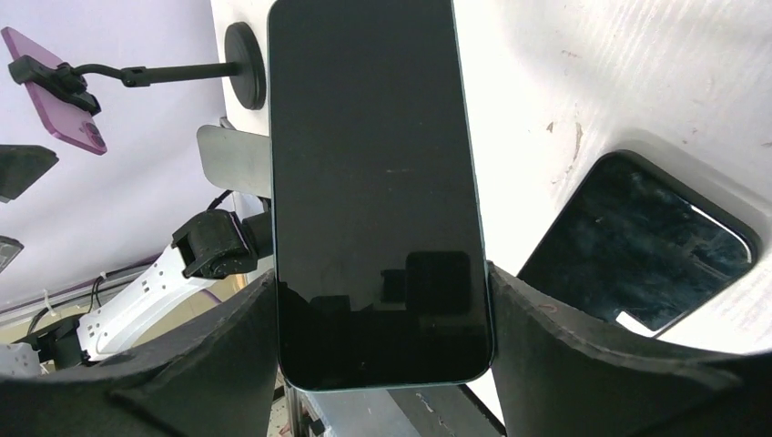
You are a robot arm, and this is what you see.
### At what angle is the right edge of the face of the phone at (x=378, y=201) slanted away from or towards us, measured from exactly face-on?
3° towards us

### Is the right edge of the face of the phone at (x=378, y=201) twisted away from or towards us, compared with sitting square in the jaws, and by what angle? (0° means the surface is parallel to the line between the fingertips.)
2° towards us

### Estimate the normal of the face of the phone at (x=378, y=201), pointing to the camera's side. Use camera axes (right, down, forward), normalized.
x=-0.04, y=-0.09, z=-1.00

